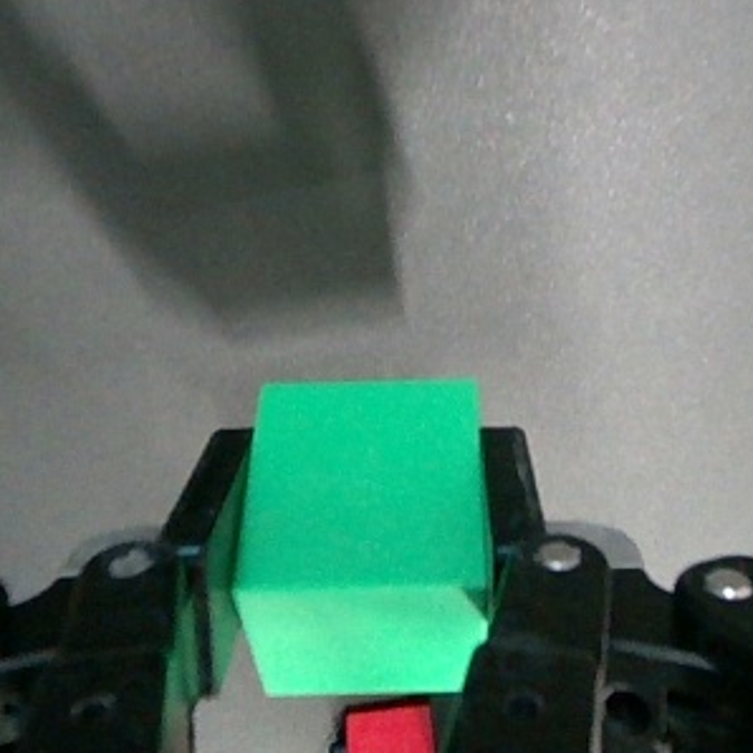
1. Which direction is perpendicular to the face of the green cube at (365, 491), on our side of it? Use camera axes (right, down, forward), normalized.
(-0.02, -0.60, -0.80)
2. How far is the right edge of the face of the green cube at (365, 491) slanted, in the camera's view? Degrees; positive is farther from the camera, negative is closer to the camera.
-2
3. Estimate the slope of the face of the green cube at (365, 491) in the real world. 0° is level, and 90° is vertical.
87°
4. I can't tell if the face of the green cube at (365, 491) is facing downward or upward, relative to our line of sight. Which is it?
Upward
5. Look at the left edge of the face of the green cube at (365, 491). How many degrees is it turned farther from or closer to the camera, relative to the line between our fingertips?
2° closer to the camera
